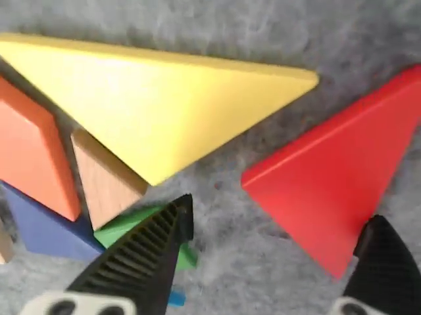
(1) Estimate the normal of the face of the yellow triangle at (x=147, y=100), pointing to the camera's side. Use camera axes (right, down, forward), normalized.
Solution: [-0.08, 0.59, -0.80]
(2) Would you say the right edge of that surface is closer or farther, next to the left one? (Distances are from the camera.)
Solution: closer
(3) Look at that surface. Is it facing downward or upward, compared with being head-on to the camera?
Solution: down
